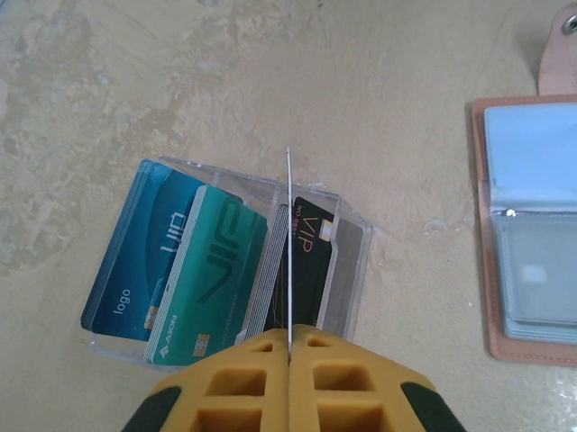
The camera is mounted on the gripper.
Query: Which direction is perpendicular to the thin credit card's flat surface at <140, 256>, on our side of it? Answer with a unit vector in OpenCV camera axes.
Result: [0.46, -0.17, -0.87]
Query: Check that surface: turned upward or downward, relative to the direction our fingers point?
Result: upward
